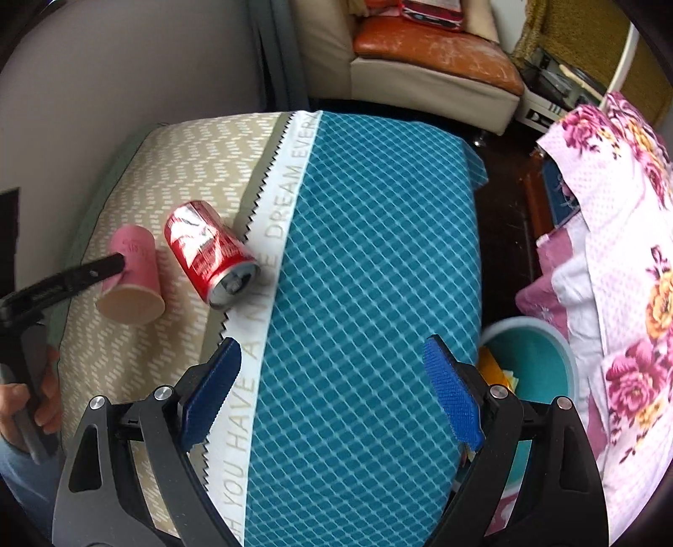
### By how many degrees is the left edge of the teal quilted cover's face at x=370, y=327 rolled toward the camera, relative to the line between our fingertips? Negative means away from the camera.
-4

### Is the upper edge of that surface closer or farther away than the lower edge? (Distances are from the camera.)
Farther away.

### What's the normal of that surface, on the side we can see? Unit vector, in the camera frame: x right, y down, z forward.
[-0.04, -0.35, -0.94]

